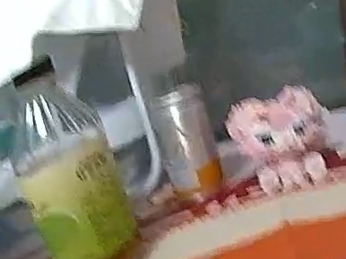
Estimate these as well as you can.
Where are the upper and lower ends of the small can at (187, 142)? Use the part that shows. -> (172, 88) and (203, 196)
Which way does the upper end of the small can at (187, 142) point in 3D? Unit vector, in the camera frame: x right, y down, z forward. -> [-0.33, -0.94, -0.09]
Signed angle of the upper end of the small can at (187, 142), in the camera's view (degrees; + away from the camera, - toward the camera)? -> -7
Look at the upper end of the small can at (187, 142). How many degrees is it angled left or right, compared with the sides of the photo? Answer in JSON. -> {"direction": "left", "degrees": 16}
